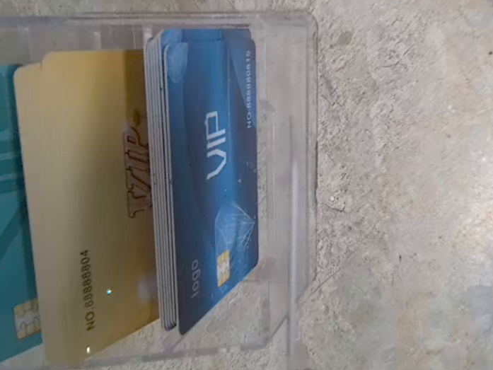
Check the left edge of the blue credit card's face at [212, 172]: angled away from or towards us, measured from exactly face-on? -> towards us
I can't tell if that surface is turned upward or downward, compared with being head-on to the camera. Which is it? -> downward
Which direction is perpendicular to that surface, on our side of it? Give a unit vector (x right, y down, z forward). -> (0.87, 0.14, -0.47)
